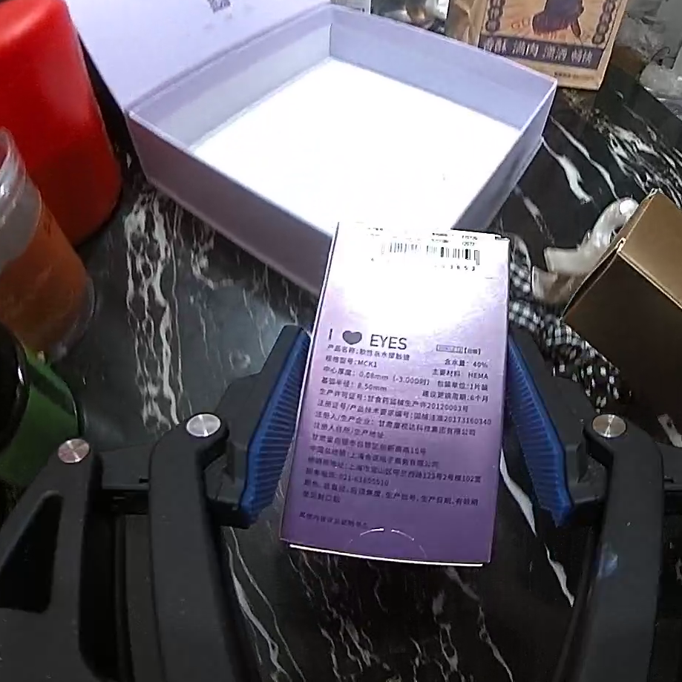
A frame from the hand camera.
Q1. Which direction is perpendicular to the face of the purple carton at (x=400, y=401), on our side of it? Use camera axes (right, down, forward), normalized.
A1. (-0.08, -0.28, -0.96)

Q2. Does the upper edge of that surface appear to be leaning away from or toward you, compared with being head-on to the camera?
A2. Away from me

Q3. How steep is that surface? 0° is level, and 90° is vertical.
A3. 11 deg

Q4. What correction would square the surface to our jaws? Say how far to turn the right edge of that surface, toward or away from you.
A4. Turn it 2 deg toward me

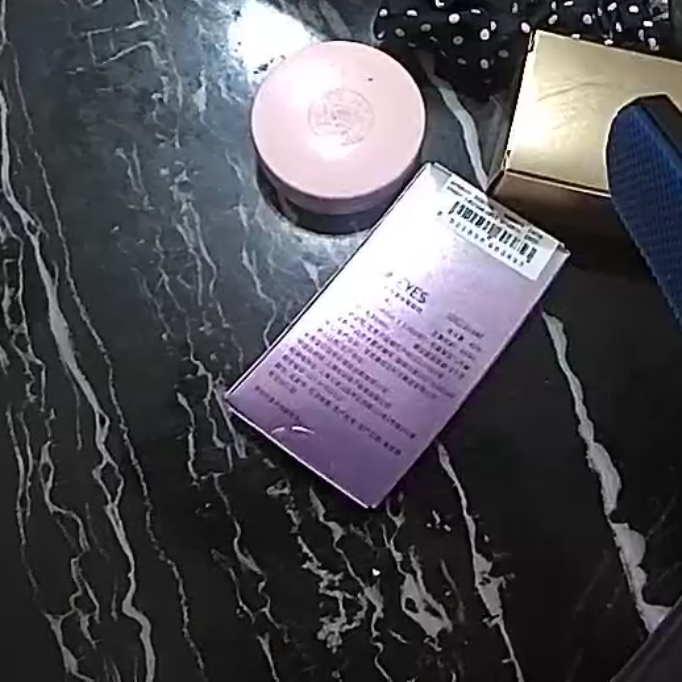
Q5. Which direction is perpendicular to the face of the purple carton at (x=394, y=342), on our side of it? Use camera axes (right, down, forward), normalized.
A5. (0.04, -0.11, -0.99)

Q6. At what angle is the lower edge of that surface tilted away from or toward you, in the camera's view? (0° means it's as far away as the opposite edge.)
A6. 6 deg toward me

